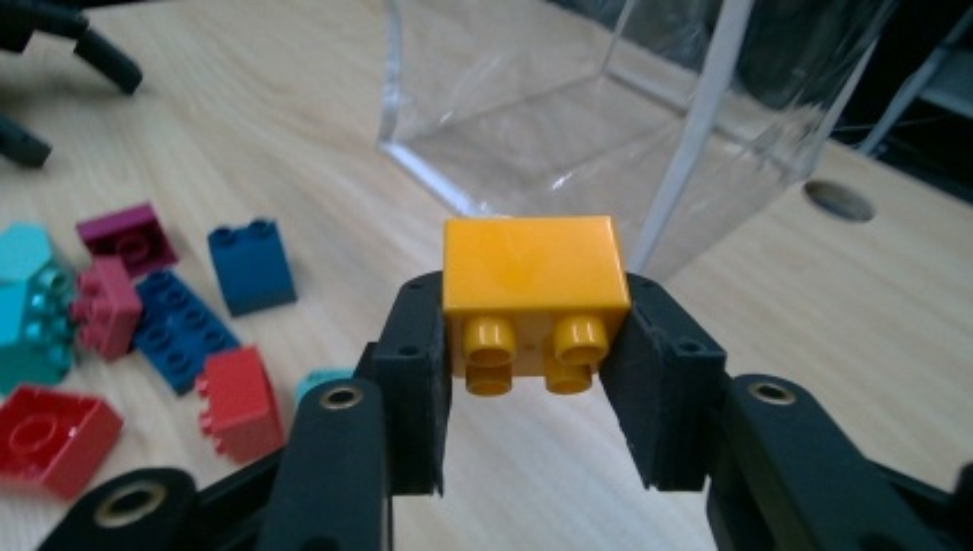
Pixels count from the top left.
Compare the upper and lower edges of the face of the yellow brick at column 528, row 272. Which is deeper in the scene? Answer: the upper edge
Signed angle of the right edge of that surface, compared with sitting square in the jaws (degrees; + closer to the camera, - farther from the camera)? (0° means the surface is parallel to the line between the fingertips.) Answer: 0
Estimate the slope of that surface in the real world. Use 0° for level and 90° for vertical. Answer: 12 degrees
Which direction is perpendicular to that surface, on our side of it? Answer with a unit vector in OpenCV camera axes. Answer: [0.00, -0.53, -0.85]
